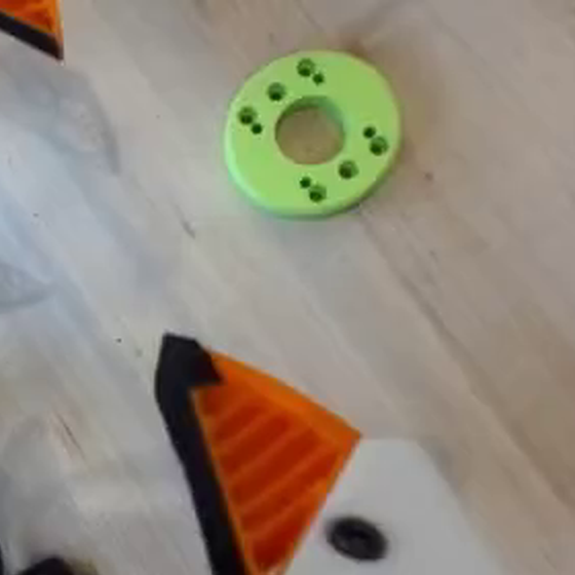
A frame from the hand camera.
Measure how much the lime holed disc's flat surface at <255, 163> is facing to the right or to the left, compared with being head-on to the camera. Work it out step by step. Normal (right, down, forward): (0.13, -0.12, -0.98)
Result: 5° right
